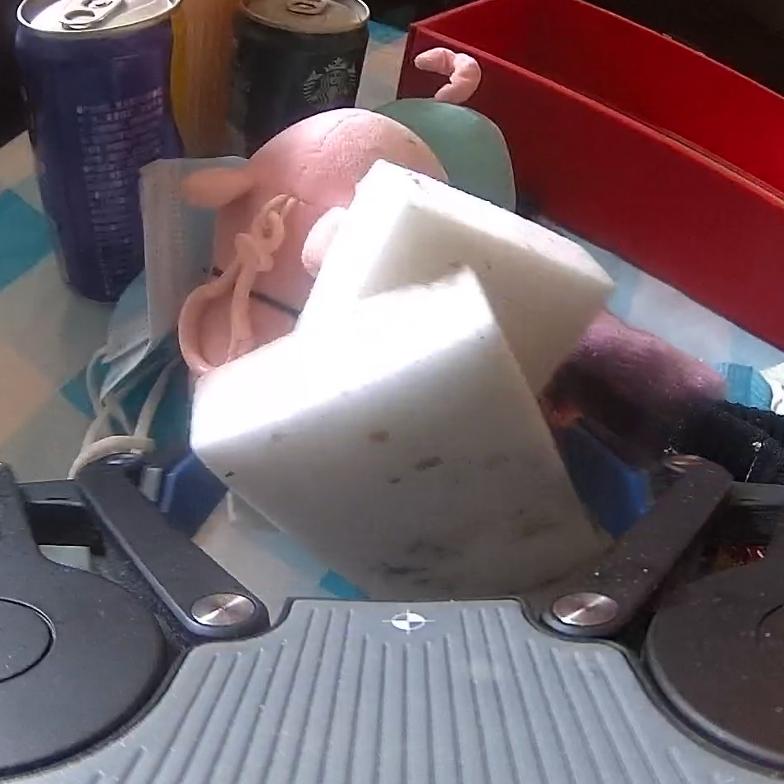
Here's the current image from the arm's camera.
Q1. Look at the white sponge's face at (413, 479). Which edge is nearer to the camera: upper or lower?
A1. Upper

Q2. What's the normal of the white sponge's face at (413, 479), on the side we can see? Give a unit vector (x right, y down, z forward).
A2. [0.05, 0.59, -0.80]

